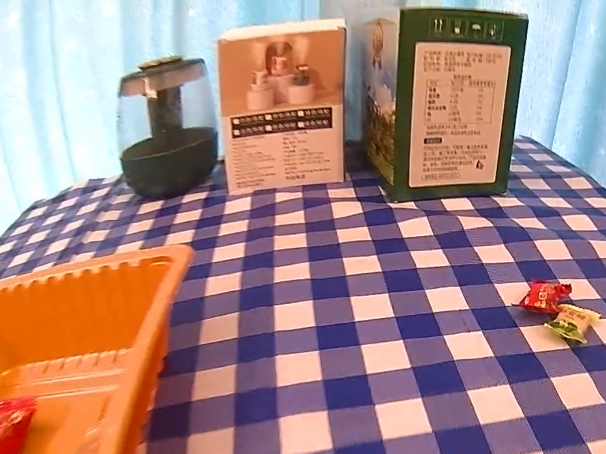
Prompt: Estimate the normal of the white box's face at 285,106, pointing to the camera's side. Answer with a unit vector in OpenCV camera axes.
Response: (-0.04, 0.40, -0.91)

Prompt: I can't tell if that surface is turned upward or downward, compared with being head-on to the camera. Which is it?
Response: Downward.

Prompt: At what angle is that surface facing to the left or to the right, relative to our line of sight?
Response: To the left by 5 deg.

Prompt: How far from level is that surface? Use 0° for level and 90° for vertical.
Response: 87 deg.

